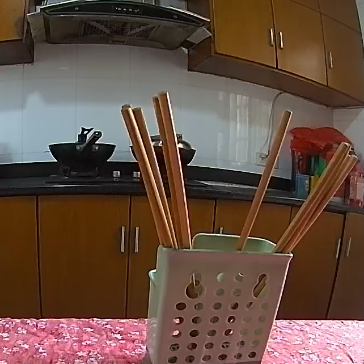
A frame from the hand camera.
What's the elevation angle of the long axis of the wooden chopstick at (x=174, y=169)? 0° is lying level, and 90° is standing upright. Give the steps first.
Ends: upper (x=159, y=92); lower (x=186, y=248)
Axis, lower to upper (right, down, forward): x=-0.11, y=-0.85, z=-0.52
Up: x=0.08, y=-1.00, z=-0.03
Result: 58°
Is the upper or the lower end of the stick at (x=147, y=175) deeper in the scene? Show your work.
Ends: upper (x=124, y=104); lower (x=167, y=248)
Axis, lower to upper (right, down, forward): x=-0.19, y=-0.89, z=-0.40
Result: Lower
